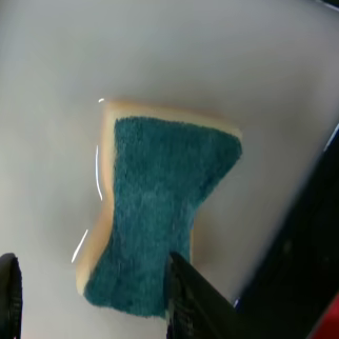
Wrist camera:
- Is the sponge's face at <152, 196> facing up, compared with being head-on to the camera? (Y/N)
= N
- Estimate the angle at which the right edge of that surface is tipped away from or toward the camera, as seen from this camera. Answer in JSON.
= {"direction": "away", "degrees": 8}
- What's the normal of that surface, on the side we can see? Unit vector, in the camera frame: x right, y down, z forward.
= x=0.18, y=0.30, z=-0.93
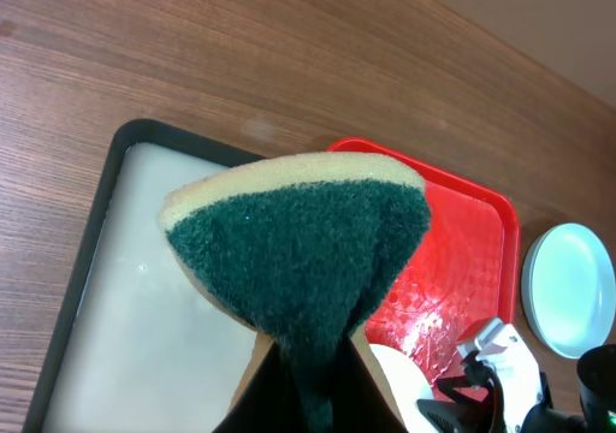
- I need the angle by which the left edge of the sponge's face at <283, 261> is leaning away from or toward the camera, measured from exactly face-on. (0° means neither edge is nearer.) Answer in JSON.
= {"direction": "none", "degrees": 0}
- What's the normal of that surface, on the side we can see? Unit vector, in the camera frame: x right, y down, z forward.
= x=0.06, y=0.16, z=-0.98
